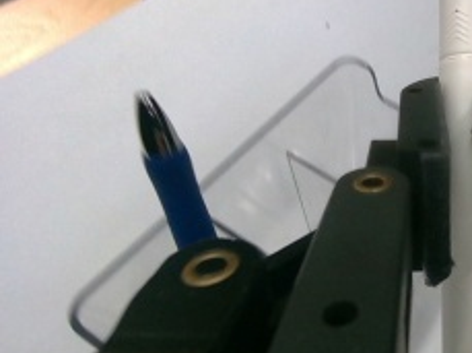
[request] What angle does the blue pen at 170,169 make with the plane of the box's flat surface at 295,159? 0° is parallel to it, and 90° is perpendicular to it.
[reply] 61 degrees.
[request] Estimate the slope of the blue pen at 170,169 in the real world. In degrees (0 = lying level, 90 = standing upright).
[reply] 61 degrees.
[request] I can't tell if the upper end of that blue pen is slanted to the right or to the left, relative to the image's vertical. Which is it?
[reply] Left.
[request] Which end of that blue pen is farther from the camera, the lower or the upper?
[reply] Lower.
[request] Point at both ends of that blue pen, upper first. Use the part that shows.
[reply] 142,91 and 197,243
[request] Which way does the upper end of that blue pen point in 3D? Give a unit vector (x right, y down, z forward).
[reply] (-0.24, -0.87, -0.43)
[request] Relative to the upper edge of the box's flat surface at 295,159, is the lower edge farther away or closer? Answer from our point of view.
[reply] Closer.
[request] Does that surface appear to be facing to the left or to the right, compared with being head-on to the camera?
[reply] Left.
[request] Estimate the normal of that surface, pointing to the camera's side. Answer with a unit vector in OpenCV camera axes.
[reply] (-0.25, -0.54, -0.80)
